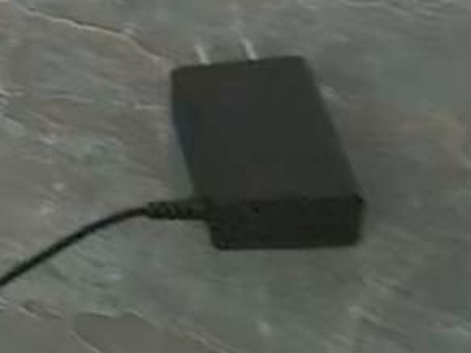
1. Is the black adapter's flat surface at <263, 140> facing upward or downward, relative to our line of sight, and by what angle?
36° up
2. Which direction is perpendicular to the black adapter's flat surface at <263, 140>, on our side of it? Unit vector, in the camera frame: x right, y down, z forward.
[0.07, -0.56, -0.83]
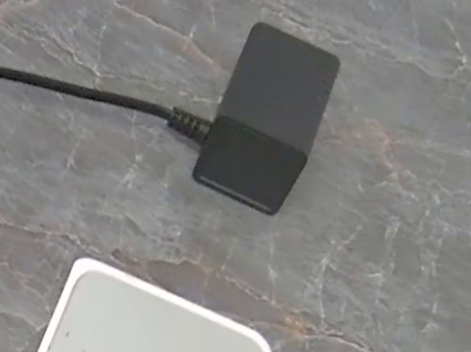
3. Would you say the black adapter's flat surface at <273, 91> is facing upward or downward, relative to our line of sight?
Up
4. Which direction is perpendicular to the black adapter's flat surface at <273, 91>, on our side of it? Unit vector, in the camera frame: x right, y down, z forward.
[0.35, -0.70, -0.62]
